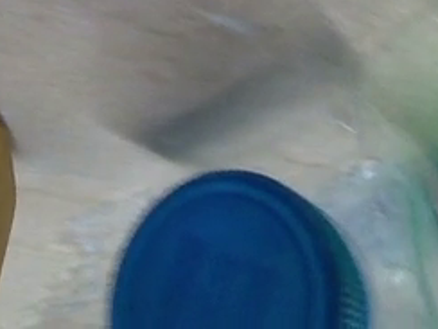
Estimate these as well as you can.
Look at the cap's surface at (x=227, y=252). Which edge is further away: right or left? Left
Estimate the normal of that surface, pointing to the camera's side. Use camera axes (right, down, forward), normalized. x=-0.20, y=-0.12, z=-0.97
